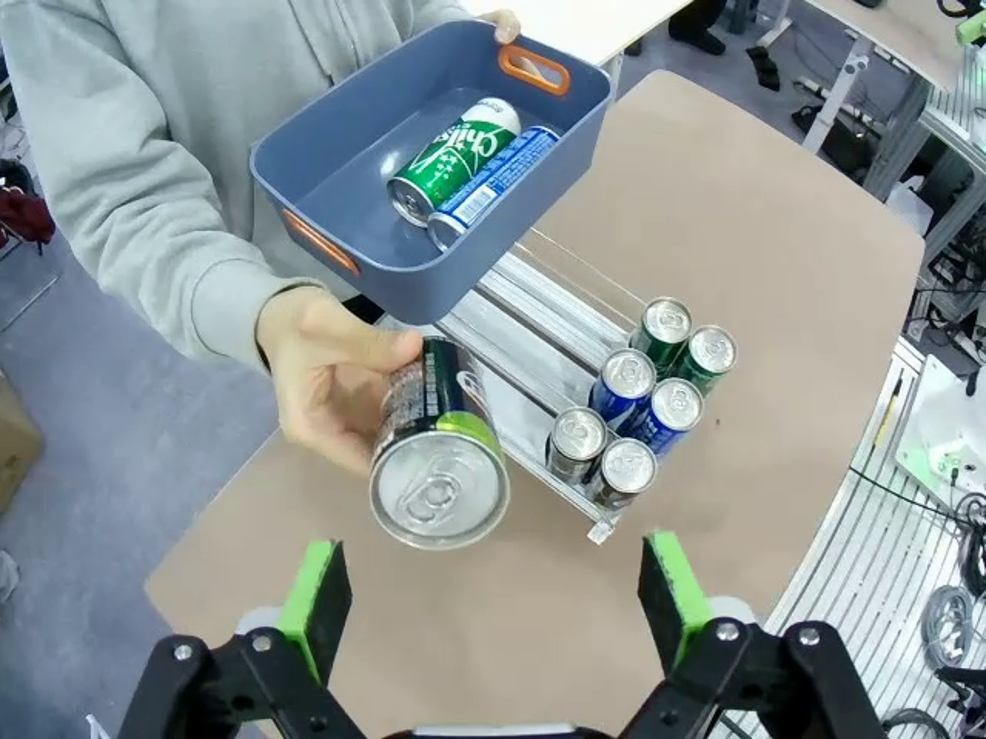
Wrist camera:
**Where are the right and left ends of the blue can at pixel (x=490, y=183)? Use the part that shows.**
(x=550, y=128) and (x=431, y=239)

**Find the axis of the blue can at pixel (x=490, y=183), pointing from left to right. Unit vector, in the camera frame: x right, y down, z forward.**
x=0.61, y=-0.73, z=0.31

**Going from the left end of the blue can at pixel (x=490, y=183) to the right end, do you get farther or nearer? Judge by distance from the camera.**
farther

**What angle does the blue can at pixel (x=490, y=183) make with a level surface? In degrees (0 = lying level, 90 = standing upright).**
0 degrees

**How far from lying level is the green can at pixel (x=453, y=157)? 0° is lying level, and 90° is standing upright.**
0 degrees

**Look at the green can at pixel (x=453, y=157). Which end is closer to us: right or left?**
the left end

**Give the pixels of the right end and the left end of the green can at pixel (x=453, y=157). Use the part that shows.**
(x=510, y=105) and (x=397, y=211)

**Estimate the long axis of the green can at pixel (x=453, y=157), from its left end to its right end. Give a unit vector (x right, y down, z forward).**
x=0.58, y=-0.75, z=0.31

